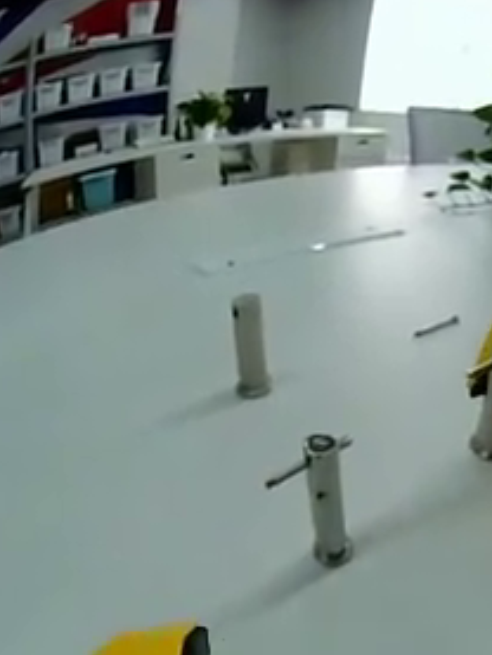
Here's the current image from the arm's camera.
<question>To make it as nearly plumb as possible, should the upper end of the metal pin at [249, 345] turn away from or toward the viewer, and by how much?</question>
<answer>0°</answer>
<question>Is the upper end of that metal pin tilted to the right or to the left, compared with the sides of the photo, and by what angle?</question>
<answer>left by 6°</answer>
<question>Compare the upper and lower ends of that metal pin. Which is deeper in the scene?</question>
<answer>lower</answer>
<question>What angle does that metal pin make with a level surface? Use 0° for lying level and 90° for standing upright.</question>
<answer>89°</answer>
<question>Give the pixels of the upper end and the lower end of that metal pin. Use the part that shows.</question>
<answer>[245, 294] and [255, 397]</answer>
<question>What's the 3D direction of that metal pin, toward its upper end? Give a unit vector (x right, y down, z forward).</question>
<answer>x=-0.10, y=-0.91, z=-0.41</answer>
